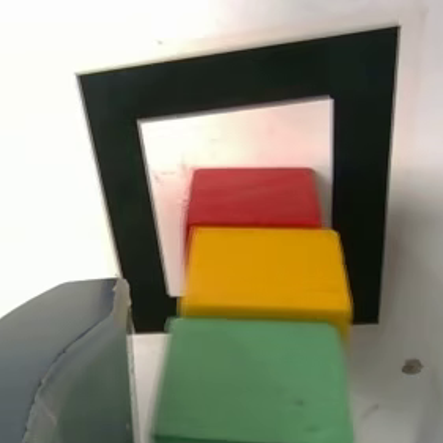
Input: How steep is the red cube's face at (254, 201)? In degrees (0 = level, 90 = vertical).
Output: 90 degrees
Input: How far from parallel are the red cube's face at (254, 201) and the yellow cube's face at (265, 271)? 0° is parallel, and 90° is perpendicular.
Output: 3 degrees
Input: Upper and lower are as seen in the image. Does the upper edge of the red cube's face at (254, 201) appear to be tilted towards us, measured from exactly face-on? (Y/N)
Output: N
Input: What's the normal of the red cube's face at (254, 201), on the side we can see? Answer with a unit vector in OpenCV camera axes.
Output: x=-0.01, y=-0.89, z=-0.46
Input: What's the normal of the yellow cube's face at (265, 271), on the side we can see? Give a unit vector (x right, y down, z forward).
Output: x=-0.01, y=-0.86, z=-0.50
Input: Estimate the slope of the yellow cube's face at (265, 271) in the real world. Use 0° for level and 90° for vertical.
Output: 87 degrees
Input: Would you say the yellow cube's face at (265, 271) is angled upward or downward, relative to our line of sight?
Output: up
